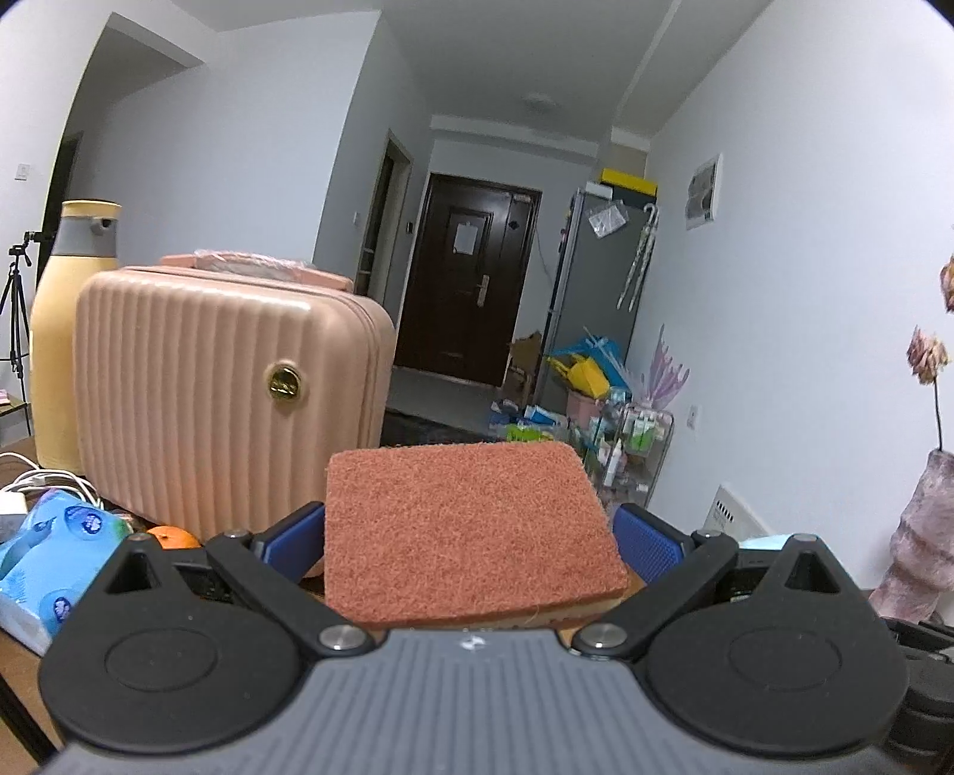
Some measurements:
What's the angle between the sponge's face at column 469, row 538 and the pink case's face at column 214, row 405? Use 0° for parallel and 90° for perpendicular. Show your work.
Normal (right, down, forward): (0.12, -0.84, -0.54)
Other normal: (-0.04, 0.21, -0.98)
Result: 70 degrees
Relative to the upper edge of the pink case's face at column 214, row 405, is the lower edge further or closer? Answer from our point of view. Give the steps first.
Normal (right, down, forward): (-0.04, 0.21, -0.98)
Result: Further
